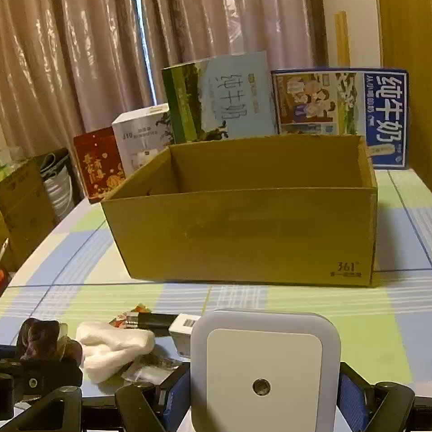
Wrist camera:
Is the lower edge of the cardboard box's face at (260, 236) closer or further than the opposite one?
further
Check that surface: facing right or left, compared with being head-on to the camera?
left
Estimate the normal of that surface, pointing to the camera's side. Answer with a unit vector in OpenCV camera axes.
[-0.29, 0.50, -0.82]
